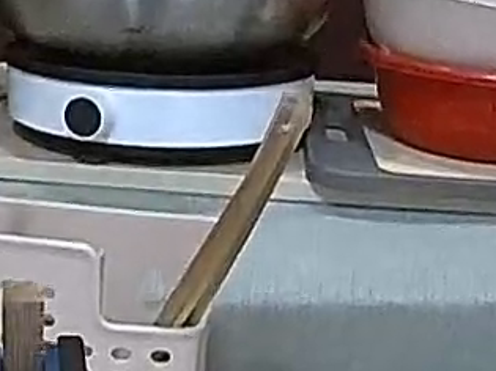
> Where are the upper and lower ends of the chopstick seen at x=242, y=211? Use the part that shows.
x=309, y=89 and x=171, y=331
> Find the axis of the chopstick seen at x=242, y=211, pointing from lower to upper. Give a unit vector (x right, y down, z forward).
[0.39, -0.70, -0.59]
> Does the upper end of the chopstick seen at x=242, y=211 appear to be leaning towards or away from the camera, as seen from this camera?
Towards.
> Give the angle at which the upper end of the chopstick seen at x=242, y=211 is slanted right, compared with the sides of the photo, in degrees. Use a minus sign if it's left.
30
